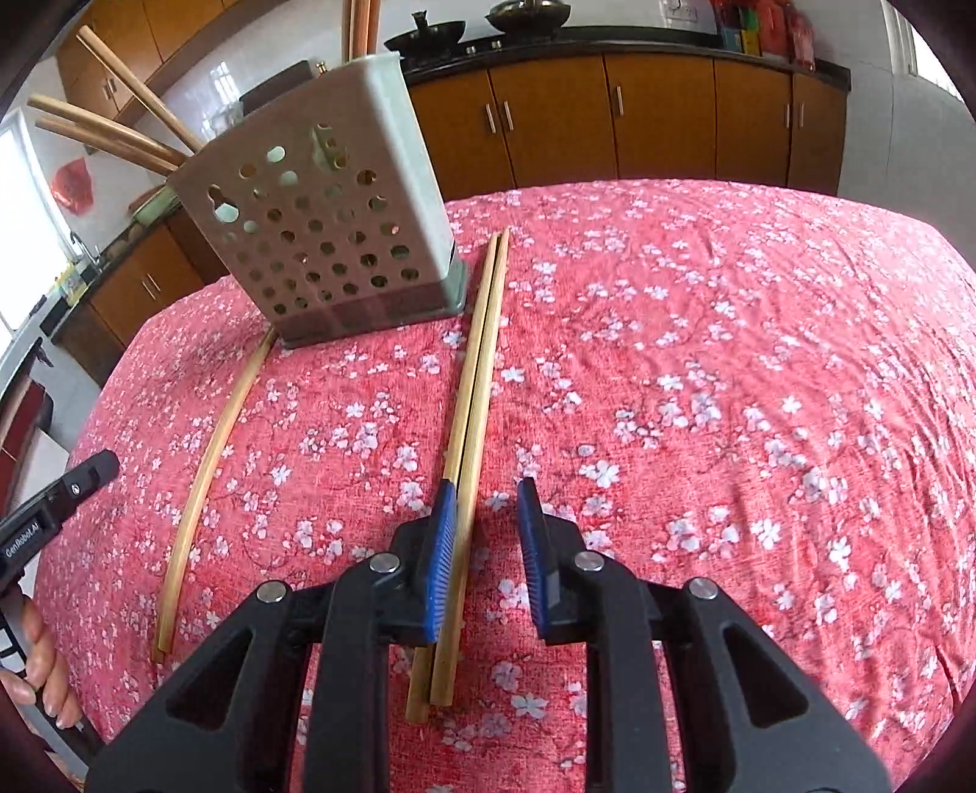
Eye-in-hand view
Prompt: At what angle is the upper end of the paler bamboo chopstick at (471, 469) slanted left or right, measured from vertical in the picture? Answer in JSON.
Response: {"direction": "right", "degrees": 8}

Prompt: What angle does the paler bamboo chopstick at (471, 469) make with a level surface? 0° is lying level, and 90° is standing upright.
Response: 0 deg

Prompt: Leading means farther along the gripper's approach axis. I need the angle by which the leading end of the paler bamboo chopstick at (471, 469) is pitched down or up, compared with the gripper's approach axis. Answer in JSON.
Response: {"direction": "up", "degrees": 38}

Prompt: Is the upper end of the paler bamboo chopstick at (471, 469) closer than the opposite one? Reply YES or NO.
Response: NO

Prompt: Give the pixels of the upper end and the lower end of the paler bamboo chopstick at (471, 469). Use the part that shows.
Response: (504, 228) and (440, 706)

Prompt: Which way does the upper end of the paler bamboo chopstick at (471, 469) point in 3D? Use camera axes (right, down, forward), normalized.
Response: [0.10, -0.80, 0.60]

